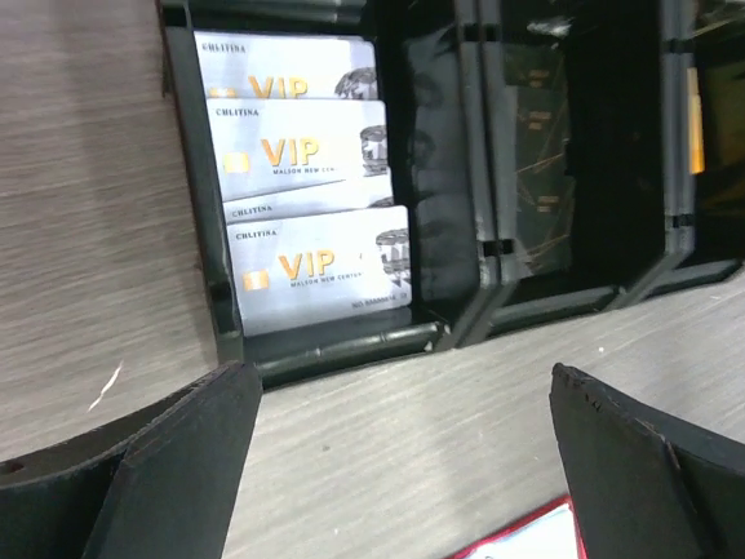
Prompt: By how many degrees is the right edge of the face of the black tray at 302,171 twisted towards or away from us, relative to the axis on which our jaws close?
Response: 25 deg away

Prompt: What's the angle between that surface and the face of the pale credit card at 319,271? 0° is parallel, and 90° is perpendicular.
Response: 3 deg

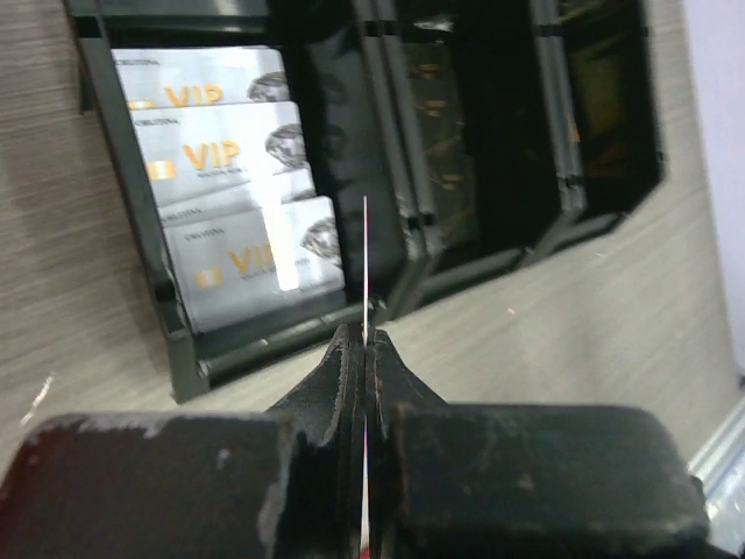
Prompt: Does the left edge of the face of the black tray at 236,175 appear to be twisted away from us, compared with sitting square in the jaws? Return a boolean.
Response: False

